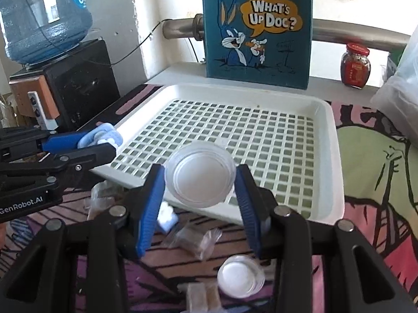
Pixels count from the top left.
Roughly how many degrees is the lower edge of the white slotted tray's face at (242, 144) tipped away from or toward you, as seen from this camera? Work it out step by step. Normal (right, down, forward): [-0.07, -0.73, -0.68]
Result: toward me by 50°
